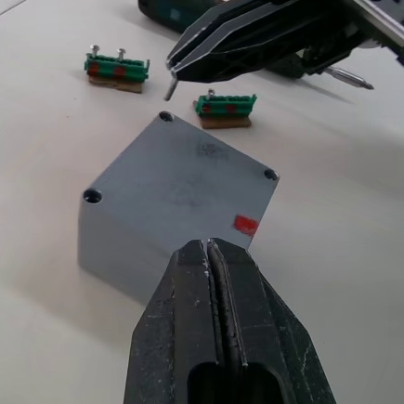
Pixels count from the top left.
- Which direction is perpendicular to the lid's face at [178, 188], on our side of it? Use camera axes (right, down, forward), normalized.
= [0.32, -0.59, -0.74]
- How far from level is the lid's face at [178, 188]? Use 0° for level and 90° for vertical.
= 1°
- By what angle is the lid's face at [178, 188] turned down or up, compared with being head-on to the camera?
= 40° up
